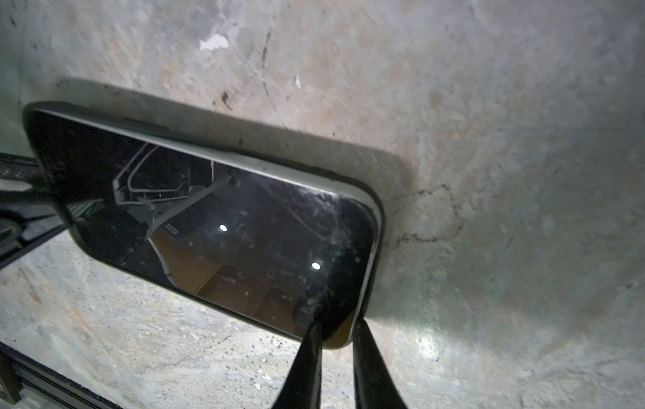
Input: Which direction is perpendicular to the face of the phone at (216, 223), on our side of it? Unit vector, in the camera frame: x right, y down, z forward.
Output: [-0.29, 0.40, -0.87]
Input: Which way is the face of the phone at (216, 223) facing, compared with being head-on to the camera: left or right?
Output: left
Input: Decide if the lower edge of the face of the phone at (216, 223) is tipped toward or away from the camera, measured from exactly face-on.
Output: away
